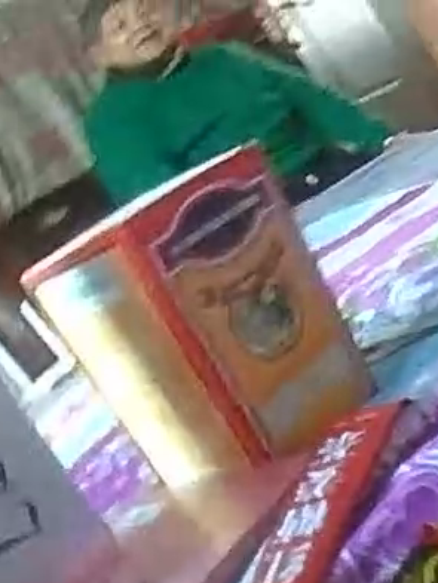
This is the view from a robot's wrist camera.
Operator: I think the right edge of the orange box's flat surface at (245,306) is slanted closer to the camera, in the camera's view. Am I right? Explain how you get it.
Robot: Normal (right, down, forward): x=0.60, y=-0.20, z=-0.77
Result: nope
